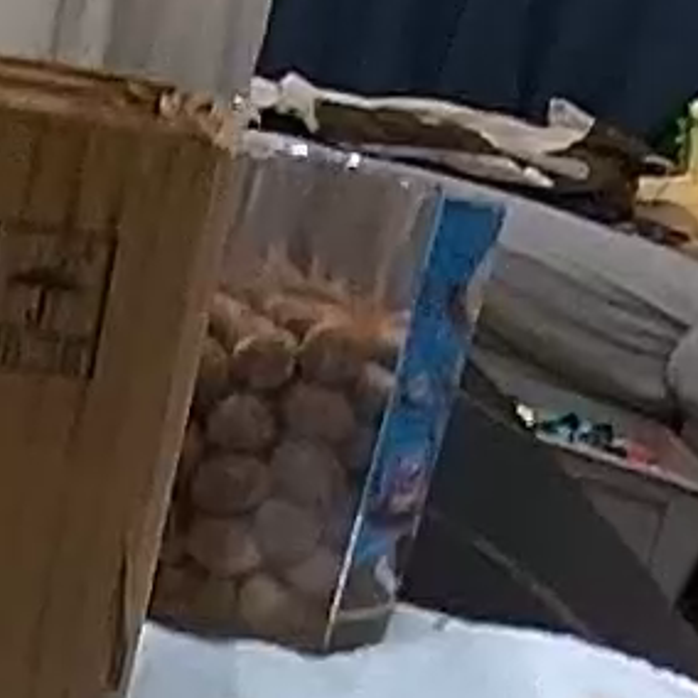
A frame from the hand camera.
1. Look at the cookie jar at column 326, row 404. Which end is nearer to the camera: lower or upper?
upper
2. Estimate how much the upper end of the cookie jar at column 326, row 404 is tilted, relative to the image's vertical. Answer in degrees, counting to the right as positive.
11
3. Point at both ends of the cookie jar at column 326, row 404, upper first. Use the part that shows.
column 371, row 158 and column 277, row 653
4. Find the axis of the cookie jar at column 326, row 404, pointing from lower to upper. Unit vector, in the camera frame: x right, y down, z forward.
x=0.20, y=-0.98, z=-0.10
